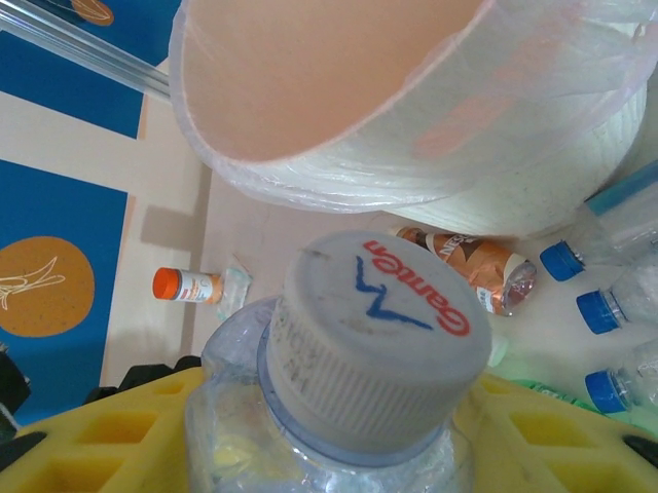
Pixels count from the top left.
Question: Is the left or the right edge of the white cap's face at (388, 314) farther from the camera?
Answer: Right.

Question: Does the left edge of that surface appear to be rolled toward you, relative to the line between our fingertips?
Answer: Yep.

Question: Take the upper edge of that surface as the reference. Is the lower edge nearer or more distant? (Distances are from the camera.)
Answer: Nearer.

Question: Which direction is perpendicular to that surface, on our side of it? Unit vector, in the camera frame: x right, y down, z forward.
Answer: [0.26, -0.75, -0.61]

